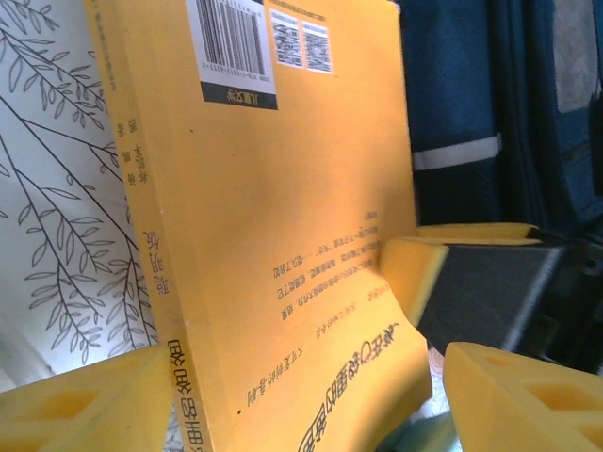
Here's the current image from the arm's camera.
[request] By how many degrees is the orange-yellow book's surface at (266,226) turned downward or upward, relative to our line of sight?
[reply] 2 degrees up
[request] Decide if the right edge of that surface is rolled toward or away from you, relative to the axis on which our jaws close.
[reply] Away
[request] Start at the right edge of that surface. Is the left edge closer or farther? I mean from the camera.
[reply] Closer
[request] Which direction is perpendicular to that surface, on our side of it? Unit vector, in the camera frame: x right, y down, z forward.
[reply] (0.74, -0.03, -0.67)
